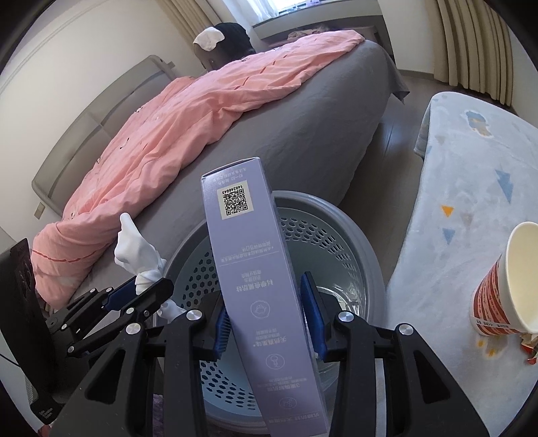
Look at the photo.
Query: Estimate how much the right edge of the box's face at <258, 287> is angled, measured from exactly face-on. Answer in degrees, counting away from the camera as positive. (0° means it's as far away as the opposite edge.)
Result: -10
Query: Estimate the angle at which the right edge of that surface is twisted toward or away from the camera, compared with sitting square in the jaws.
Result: 7 degrees toward.
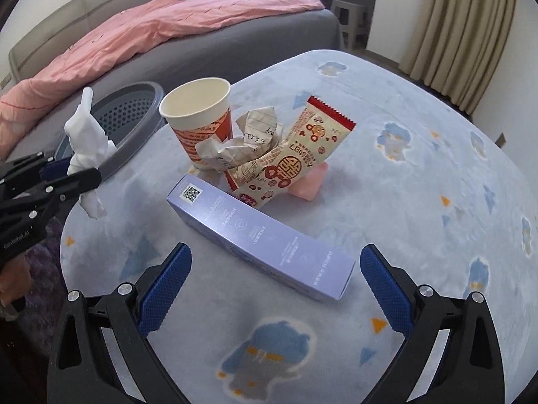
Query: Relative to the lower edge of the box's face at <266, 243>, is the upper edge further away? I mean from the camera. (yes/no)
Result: Yes.
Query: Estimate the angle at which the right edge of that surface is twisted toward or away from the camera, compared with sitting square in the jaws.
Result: 1 degree toward.
